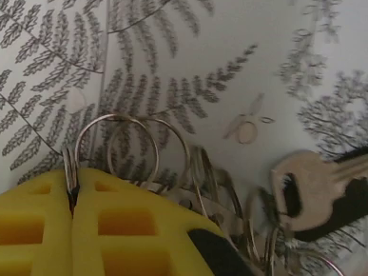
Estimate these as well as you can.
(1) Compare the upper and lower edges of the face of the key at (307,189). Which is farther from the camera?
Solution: Lower
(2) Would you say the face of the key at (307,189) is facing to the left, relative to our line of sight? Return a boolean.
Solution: False
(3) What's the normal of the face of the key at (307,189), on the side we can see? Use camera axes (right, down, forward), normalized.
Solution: x=0.50, y=0.23, z=-0.83
